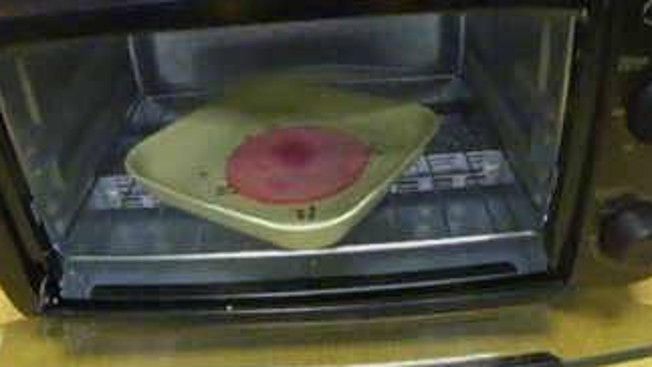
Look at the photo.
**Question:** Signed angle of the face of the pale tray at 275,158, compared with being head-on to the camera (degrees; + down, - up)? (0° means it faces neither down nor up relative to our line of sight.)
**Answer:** -56

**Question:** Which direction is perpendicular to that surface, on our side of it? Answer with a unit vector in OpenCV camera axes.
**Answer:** x=-0.03, y=-0.80, z=-0.60

